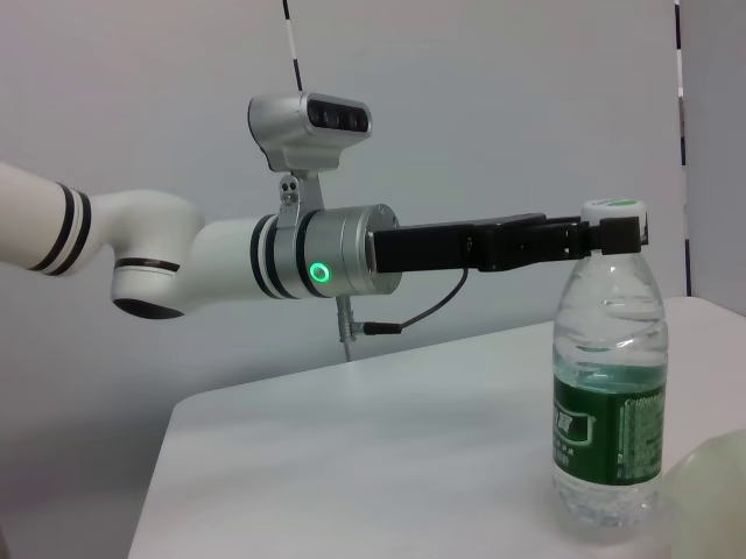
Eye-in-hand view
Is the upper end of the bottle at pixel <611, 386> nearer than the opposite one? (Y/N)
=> Y
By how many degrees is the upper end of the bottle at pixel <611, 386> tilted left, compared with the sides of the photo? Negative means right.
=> -3
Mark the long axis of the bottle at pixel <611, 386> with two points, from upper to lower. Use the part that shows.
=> <617, 251> and <605, 529>
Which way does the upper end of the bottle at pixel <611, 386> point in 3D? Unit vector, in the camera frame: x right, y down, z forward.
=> [-0.01, -0.99, -0.16]
